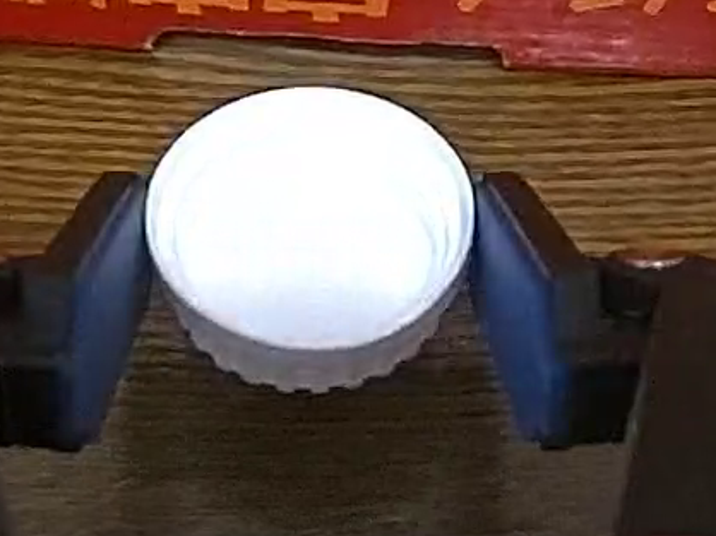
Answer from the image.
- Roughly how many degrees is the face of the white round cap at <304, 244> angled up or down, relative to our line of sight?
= Up by 32°.
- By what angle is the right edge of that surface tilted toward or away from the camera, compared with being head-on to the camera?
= Away from the camera by 2°.
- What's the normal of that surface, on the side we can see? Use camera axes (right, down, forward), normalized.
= (0.07, -0.51, -0.85)
